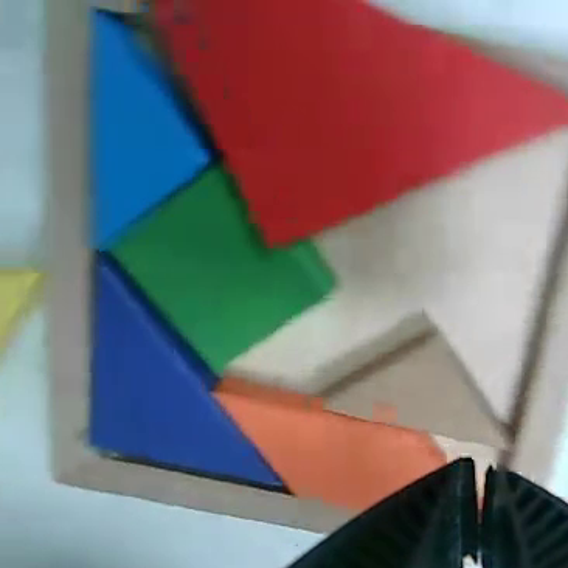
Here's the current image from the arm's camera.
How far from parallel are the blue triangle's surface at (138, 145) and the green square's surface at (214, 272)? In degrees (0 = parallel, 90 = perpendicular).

1°.

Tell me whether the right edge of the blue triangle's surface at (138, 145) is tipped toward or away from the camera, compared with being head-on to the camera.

Toward.

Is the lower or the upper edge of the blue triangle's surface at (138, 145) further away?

Lower.

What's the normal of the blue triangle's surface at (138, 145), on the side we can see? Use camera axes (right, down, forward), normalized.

(-0.32, 0.29, -0.90)

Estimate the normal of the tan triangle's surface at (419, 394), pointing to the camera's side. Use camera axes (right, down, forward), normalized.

(-0.23, 0.22, -0.95)

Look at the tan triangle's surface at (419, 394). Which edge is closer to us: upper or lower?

Upper.

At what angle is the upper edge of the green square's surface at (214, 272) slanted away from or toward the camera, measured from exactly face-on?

Toward by 19°.

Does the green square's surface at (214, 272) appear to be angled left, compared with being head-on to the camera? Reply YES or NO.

YES

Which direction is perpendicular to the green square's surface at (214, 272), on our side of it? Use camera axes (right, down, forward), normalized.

(-0.33, 0.31, -0.89)

